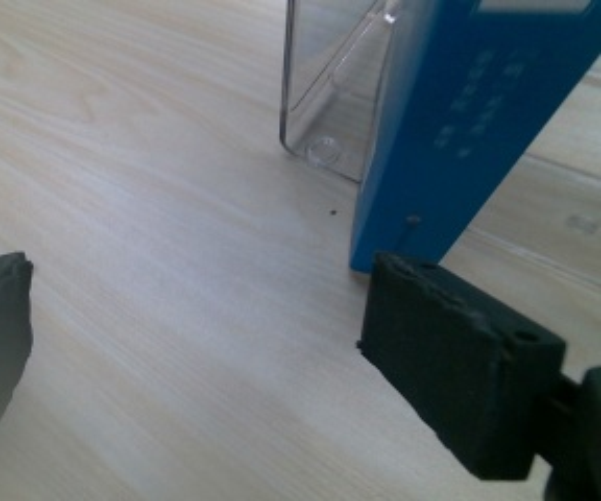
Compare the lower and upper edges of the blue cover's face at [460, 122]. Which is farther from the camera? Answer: The lower edge
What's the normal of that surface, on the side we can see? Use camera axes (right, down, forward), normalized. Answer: (-0.21, 0.88, -0.42)
